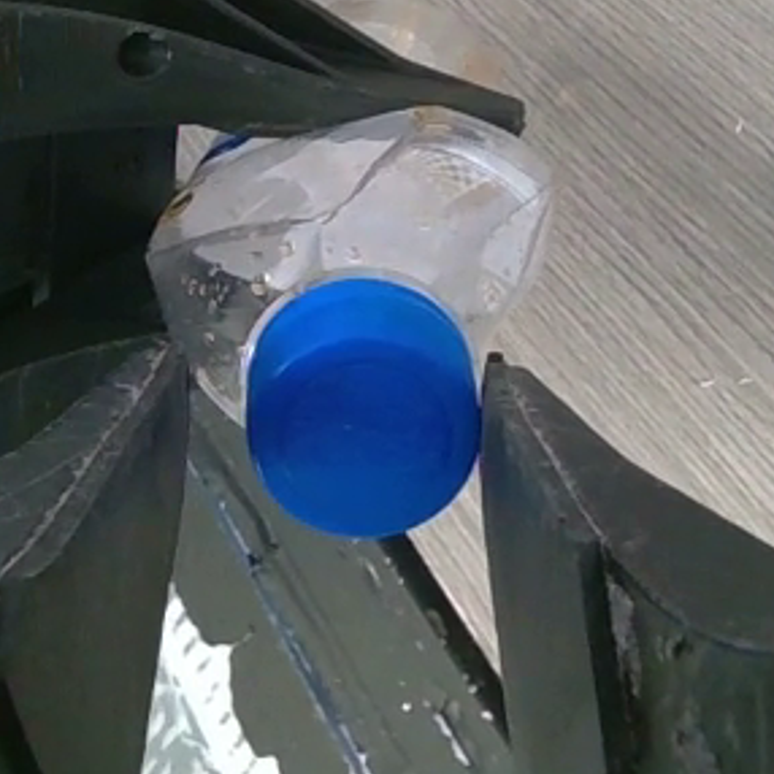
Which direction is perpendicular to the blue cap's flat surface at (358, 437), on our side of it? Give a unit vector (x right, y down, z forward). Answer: [0.04, 0.49, -0.87]
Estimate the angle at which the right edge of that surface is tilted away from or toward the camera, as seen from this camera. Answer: Away by 1°
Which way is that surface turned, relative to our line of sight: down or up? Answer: Down
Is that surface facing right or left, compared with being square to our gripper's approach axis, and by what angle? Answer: Right by 1°
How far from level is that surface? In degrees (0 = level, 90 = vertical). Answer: 54°
